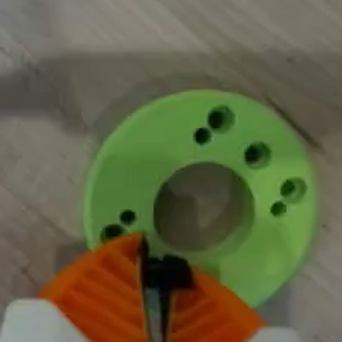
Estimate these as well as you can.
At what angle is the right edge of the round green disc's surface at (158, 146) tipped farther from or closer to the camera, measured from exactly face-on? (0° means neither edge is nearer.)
Farther by 6°
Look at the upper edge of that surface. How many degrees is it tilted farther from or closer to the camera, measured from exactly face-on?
Closer by 3°
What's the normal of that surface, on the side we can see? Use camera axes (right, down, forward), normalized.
(0.13, 0.10, -0.99)
